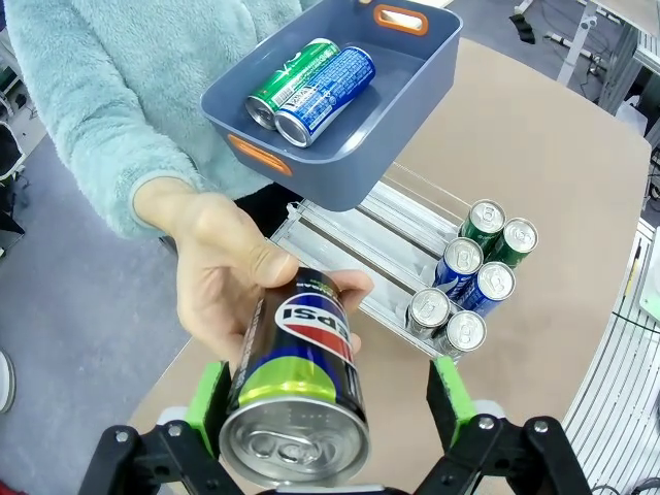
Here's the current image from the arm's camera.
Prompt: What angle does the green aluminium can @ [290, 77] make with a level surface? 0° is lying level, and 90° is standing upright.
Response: 1°.

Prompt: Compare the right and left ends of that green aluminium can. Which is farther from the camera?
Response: Right.

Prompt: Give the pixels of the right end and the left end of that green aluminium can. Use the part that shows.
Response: [332, 40] and [250, 115]

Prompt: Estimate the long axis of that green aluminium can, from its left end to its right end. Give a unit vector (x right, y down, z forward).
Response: [0.60, -0.77, 0.22]

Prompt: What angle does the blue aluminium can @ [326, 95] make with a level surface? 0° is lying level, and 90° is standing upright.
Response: 0°.

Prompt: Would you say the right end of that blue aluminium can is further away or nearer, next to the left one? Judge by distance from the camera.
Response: Further away.

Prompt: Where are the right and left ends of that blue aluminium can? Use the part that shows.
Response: [368, 54] and [284, 137]

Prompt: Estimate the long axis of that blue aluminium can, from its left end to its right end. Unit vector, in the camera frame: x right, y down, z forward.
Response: [0.59, -0.77, 0.25]

